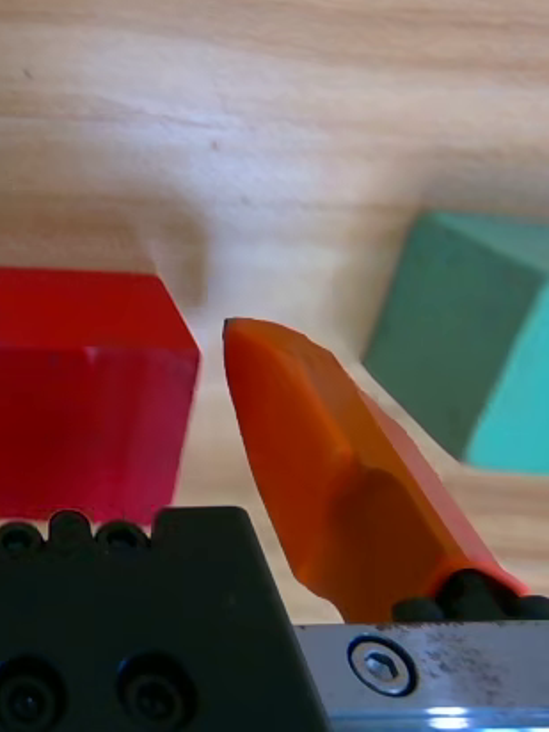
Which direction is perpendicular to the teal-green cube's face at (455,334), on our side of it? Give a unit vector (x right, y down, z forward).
x=-0.90, y=-0.10, z=-0.42

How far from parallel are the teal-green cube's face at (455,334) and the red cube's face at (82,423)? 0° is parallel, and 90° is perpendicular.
89 degrees

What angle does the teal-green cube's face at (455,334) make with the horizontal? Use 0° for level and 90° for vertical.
90 degrees

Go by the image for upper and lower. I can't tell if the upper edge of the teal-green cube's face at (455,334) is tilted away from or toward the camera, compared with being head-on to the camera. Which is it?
away

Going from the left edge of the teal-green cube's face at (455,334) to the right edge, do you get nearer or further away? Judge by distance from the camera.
nearer

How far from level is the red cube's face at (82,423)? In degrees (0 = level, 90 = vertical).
1 degree

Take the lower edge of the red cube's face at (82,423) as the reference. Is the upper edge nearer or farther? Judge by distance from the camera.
nearer

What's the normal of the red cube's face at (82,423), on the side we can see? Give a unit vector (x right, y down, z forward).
x=0.33, y=0.45, z=-0.83

